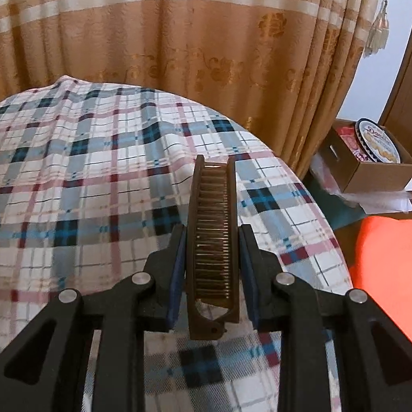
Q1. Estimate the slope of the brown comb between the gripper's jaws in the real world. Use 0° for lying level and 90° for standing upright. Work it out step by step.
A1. Ends: upper 210,154; lower 214,339
Axis, lower to upper (right, down, forward): (-0.01, -0.90, 0.43)
Up: (0.08, -0.61, -0.79)
Result: 12 degrees

